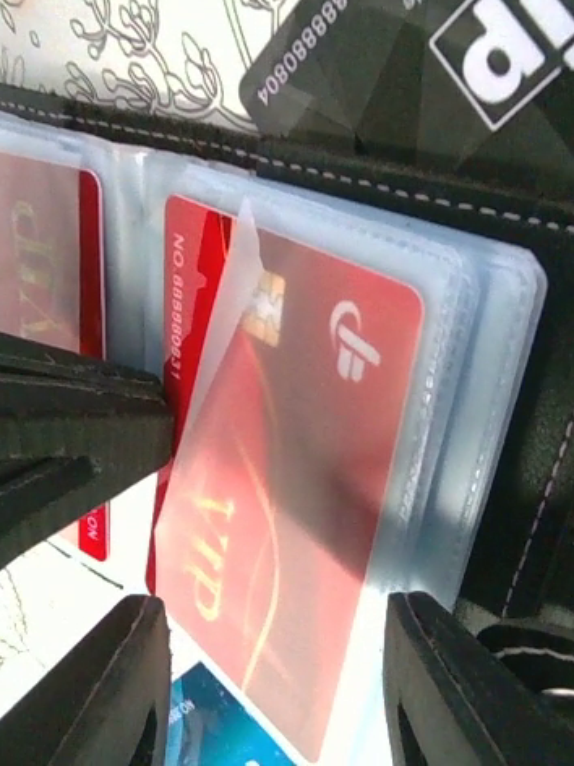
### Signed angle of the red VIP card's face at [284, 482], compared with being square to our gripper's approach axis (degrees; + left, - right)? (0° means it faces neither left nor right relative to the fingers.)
43

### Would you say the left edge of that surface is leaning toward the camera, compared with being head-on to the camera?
No.

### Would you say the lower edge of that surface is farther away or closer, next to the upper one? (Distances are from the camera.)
Farther away.

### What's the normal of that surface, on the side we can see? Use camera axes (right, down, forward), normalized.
x=-0.68, y=0.22, z=-0.70

